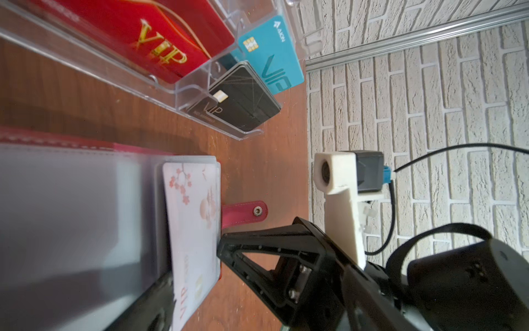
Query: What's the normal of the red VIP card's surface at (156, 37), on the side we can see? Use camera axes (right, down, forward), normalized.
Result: x=0.27, y=0.95, z=-0.19
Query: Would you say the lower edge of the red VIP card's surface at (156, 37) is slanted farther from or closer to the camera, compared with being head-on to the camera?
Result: farther from the camera
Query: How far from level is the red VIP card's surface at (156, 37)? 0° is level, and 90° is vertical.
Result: 73 deg
